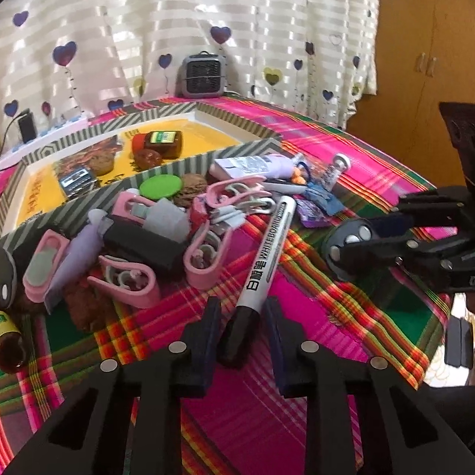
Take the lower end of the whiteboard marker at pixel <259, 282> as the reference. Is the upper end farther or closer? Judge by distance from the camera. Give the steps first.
Ends: upper <289, 196>; lower <226, 366>
Axis, lower to upper (right, down, forward): x=0.35, y=-0.65, z=0.67
Result: farther
